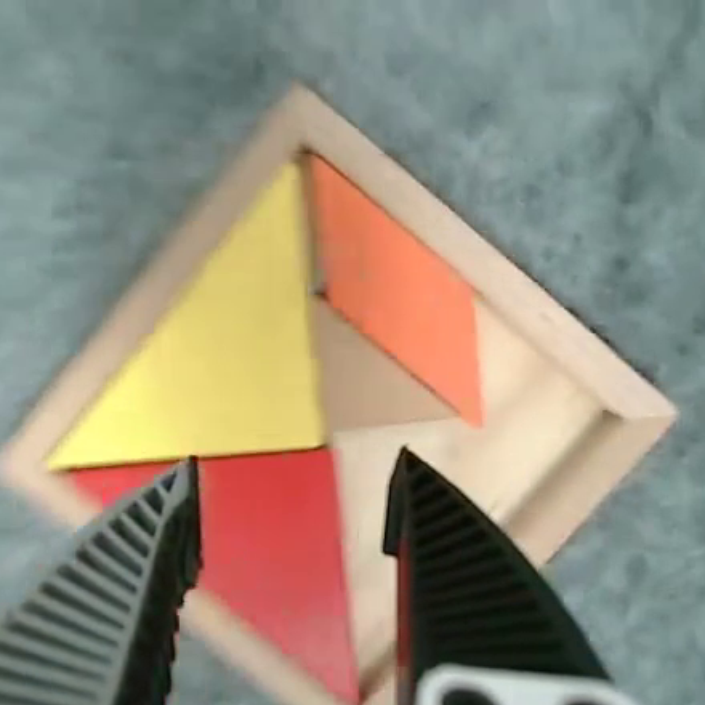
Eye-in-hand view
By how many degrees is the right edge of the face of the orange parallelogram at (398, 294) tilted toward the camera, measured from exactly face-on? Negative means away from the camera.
-8

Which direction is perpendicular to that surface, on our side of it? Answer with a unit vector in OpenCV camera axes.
x=0.07, y=0.06, z=-1.00

